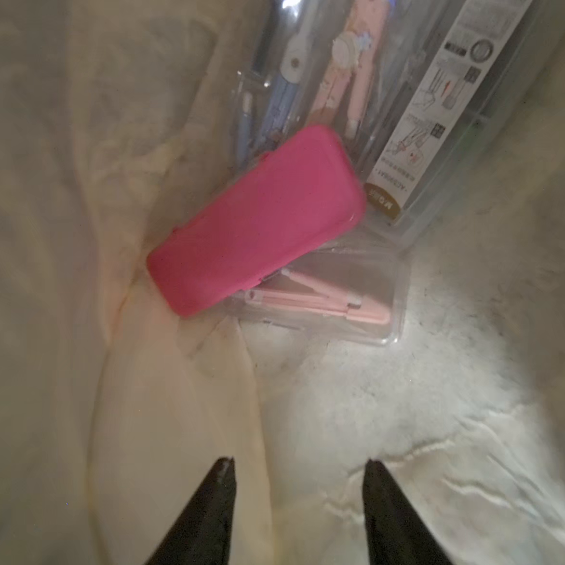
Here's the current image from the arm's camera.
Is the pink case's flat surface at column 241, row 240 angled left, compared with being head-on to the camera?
Yes.
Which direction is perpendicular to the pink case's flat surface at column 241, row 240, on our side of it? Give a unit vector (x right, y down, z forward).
[-0.46, 0.28, -0.84]
